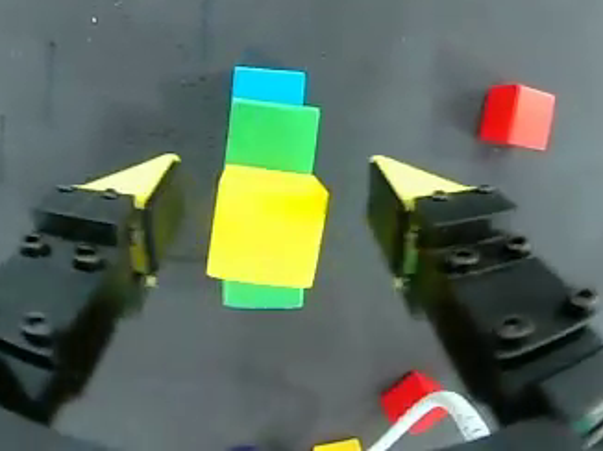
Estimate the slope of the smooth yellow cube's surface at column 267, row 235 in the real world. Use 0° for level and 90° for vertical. 0°
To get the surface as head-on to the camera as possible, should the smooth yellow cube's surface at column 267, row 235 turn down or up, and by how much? turn it 19° up
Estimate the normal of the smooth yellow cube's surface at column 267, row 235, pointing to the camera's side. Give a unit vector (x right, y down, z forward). (0.13, 0.31, -0.94)
